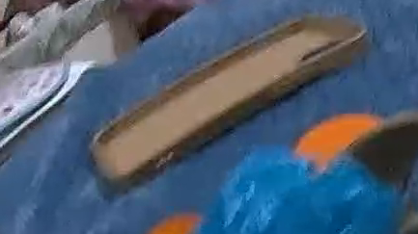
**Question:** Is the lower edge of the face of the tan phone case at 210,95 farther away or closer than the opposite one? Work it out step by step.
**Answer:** Normal (right, down, forward): x=-0.36, y=-0.85, z=-0.39
Result: Closer.

